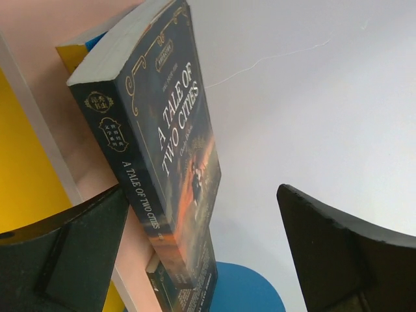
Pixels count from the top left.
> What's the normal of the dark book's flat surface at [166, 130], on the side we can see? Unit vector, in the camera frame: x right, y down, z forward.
(0.97, 0.04, -0.24)
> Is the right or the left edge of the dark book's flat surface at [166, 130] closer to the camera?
Left
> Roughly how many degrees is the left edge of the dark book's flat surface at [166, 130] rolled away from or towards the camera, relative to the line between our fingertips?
76 degrees towards
